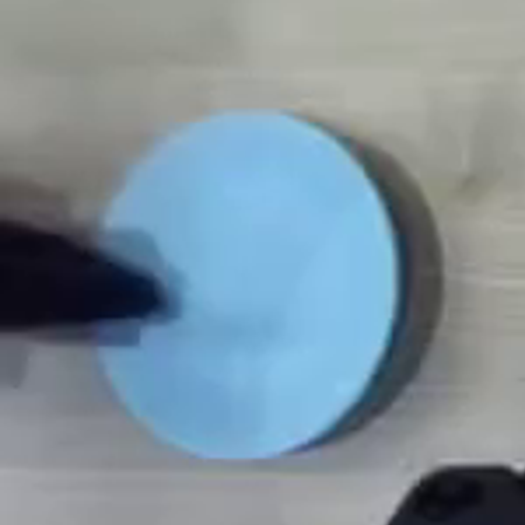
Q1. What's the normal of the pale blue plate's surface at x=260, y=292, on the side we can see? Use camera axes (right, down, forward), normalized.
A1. (-0.61, -0.06, -0.79)

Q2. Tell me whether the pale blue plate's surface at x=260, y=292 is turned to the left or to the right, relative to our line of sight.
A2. left

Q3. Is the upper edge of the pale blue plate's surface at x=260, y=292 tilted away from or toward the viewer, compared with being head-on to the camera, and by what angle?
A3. 3 deg away

